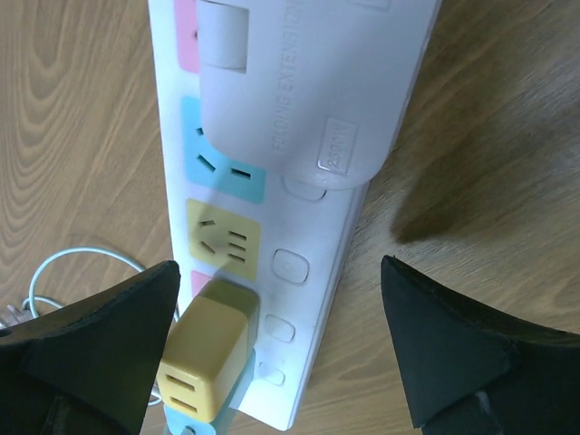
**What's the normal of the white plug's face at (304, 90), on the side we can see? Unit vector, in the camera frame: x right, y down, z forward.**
(-0.39, 0.50, -0.77)

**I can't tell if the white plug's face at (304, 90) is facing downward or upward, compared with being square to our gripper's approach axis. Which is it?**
upward

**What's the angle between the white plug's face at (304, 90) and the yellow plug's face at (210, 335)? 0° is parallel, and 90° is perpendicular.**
81 degrees

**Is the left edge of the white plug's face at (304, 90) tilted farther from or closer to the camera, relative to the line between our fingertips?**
farther from the camera

